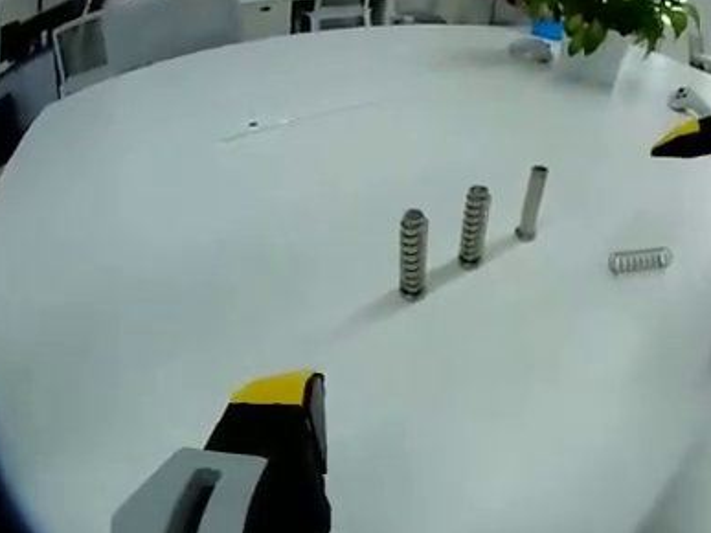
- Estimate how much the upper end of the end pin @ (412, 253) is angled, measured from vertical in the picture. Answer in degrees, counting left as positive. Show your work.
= Ends: upper (415, 208); lower (411, 298)
Result: -2
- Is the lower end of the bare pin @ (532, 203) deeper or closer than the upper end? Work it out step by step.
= Ends: lower (524, 240); upper (540, 165)
Axis, upper to lower (right, down, forward): [0.11, 0.73, 0.67]
Result: Deeper.
